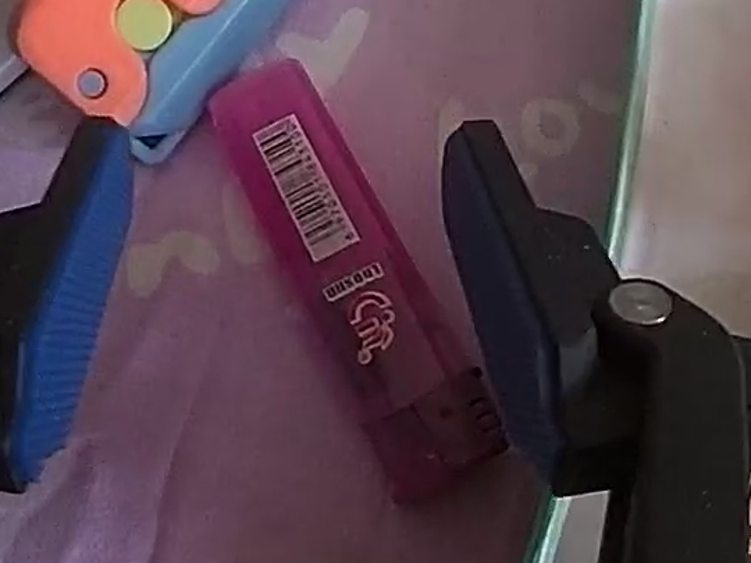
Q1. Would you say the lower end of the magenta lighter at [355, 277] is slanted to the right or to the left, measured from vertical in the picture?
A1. To the right.

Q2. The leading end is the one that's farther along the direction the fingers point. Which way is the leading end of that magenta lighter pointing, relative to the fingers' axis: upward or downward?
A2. Upward.

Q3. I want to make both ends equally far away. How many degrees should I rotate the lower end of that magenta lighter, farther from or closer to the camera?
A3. Turn it 17 degrees farther from the camera.

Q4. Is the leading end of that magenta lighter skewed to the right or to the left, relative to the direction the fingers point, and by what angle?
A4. 28 degrees to the left.

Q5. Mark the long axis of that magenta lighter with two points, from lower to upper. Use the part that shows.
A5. [468, 477] and [246, 71]

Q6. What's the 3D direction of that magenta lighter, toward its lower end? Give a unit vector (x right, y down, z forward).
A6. [0.46, 0.85, -0.26]

